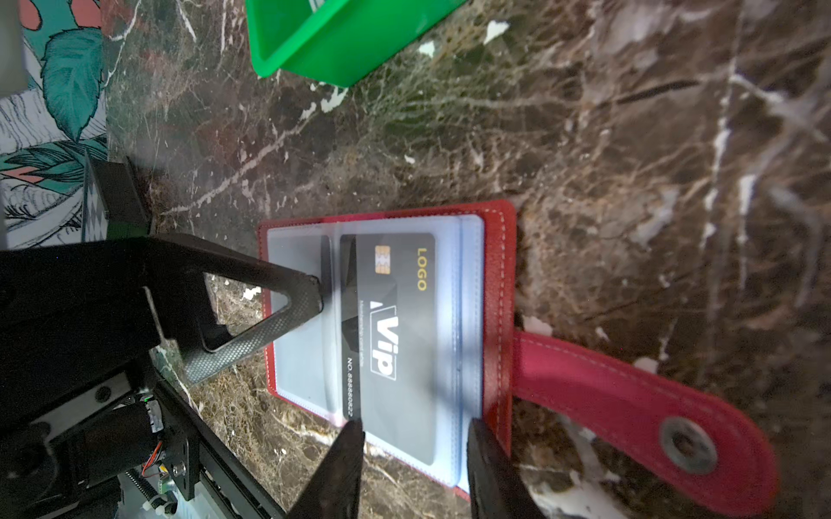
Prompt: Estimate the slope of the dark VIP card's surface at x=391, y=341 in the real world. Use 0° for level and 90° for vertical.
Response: 1 deg.

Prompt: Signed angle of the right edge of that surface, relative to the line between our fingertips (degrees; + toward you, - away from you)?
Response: 36

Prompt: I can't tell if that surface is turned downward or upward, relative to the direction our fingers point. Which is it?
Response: Upward.

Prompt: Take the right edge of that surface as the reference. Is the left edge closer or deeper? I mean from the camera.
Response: Deeper.

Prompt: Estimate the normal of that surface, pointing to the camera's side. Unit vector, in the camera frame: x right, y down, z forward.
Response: x=-0.58, y=0.05, z=-0.82

